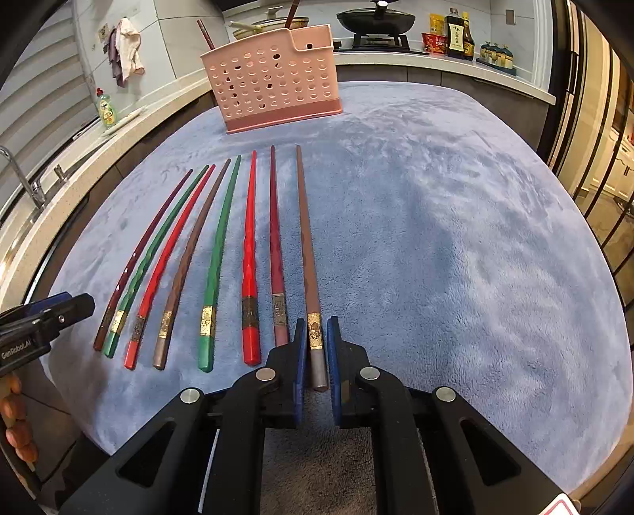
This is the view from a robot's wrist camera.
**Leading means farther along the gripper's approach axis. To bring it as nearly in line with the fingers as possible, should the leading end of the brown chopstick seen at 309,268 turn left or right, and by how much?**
Turn it right by 7°.

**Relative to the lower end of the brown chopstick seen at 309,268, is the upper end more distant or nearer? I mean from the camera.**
More distant.

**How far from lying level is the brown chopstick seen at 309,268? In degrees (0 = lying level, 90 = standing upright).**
1°.

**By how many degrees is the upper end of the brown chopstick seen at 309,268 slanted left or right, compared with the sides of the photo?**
Left by 6°.

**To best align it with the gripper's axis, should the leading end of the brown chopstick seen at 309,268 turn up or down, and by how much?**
Turn it down by 37°.

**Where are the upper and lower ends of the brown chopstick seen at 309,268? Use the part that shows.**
297,145 and 322,391

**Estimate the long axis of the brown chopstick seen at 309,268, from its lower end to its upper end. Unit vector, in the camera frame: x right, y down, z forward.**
x=-0.10, y=-0.76, z=0.64

